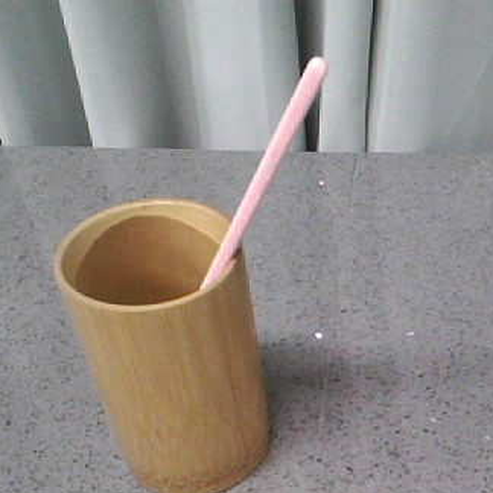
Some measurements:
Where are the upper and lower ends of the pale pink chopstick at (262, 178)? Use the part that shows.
(322, 58) and (206, 290)
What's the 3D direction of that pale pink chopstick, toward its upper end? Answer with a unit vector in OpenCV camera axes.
(0.37, -0.70, -0.61)
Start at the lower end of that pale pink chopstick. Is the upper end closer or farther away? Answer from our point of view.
closer
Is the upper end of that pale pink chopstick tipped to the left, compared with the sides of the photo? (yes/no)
no
